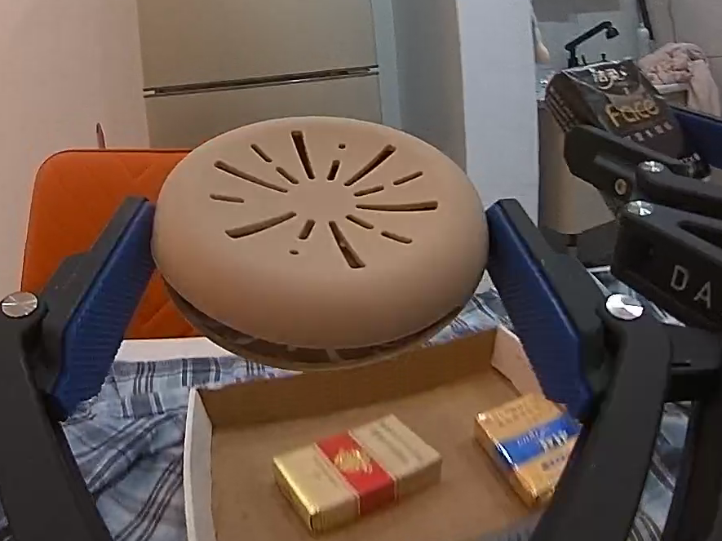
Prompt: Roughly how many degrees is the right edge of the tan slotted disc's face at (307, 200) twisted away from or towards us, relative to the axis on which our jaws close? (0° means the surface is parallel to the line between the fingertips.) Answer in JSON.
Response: {"direction": "away", "degrees": 2}

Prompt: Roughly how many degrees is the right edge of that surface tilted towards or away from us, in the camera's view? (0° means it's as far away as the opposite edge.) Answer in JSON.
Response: {"direction": "away", "degrees": 3}

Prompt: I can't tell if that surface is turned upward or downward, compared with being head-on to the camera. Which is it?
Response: Up

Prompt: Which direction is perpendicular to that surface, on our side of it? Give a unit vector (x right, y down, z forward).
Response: x=0.10, y=-0.68, z=-0.73

